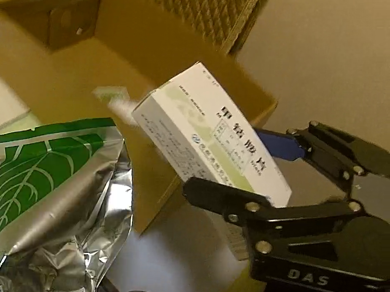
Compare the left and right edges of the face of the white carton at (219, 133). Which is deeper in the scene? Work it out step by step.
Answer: Normal (right, down, forward): (0.63, -0.39, -0.67)
Result: right
